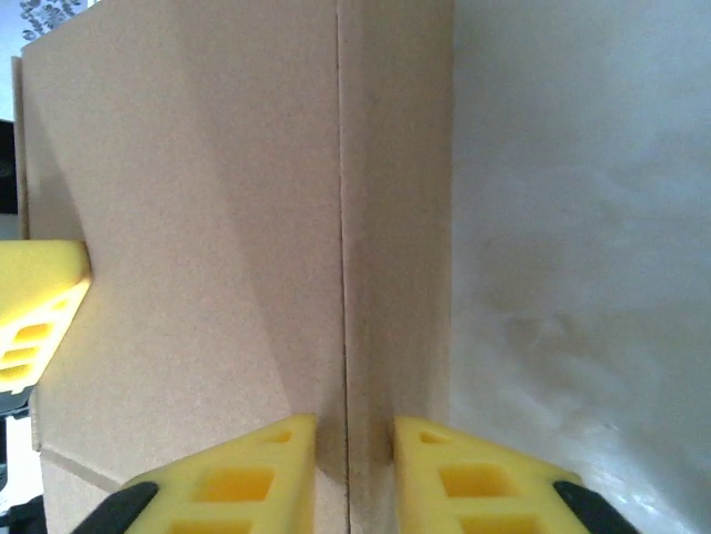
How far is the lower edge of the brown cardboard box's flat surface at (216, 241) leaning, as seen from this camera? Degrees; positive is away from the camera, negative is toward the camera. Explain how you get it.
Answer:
Normal (right, down, forward): [-0.55, 0.06, -0.83]
Result: 2
